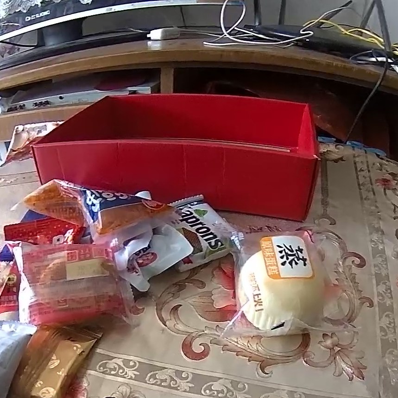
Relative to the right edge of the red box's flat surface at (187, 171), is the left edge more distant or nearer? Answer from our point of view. More distant.
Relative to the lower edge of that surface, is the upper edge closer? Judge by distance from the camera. Yes.
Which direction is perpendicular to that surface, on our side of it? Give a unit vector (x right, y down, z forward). (-0.23, 0.52, -0.82)
